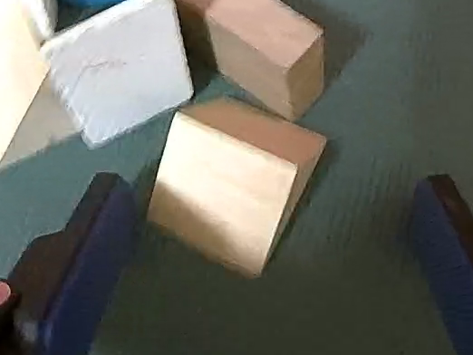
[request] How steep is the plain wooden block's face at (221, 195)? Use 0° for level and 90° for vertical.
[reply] 44 degrees
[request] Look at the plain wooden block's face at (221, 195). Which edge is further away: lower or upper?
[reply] Lower
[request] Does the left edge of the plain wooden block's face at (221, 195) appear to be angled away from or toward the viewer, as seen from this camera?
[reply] Away
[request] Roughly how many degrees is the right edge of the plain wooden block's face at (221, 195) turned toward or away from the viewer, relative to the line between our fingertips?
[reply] 18 degrees toward
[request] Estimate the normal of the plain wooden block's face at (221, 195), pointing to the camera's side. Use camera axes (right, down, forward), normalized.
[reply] (-0.36, 0.27, -0.89)
